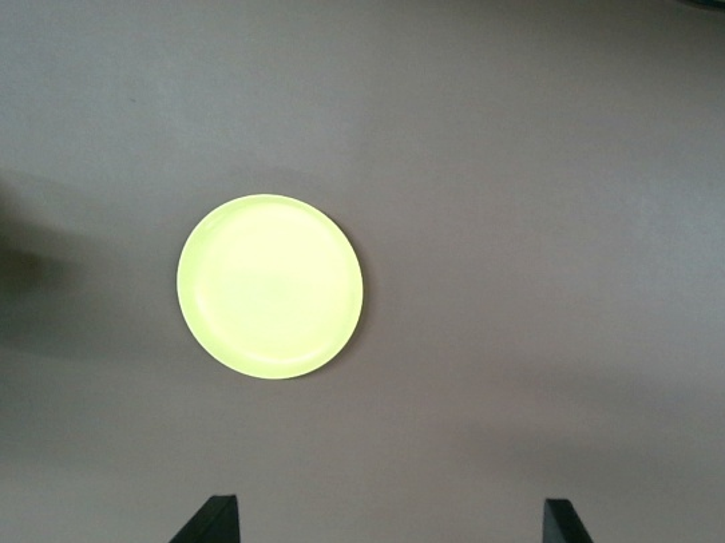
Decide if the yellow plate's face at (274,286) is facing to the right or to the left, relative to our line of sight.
left
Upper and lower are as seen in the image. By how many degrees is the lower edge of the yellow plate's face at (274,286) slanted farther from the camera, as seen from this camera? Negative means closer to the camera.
5
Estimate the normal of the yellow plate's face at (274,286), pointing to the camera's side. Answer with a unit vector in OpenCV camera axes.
(-0.12, 0.06, -0.99)
